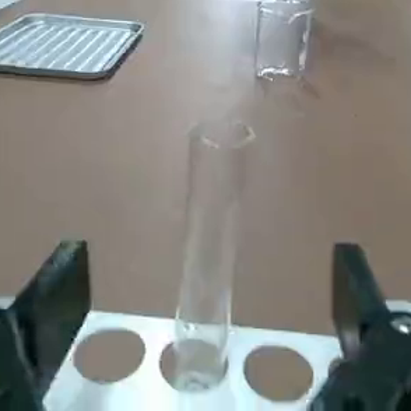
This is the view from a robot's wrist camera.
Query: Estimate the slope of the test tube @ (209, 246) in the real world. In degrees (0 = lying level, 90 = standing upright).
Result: 88°
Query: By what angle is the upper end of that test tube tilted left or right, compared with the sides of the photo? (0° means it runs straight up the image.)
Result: 6° right
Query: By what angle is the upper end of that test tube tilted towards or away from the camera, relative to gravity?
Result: 0°
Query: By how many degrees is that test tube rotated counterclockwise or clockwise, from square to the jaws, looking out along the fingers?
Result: 7° clockwise
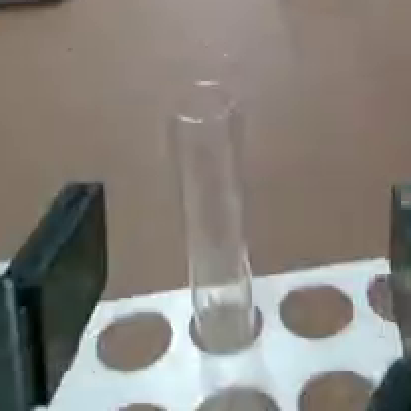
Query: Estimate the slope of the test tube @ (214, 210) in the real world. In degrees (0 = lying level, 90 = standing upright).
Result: 88°
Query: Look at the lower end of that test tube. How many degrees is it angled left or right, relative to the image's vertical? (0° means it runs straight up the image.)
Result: 7° right
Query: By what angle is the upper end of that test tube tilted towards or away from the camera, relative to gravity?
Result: 2° away
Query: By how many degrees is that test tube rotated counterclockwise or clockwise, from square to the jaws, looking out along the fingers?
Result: 3° counterclockwise
